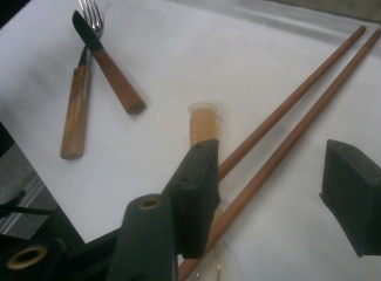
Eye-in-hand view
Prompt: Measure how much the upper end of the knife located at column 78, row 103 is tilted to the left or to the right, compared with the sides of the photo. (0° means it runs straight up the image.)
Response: Right by 6°

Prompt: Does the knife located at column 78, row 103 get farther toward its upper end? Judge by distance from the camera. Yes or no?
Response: Yes

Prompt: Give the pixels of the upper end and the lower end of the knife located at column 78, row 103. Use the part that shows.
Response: column 84, row 47 and column 72, row 159

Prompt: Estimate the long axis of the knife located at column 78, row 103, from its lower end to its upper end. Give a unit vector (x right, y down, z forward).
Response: x=-0.10, y=-0.89, z=0.45

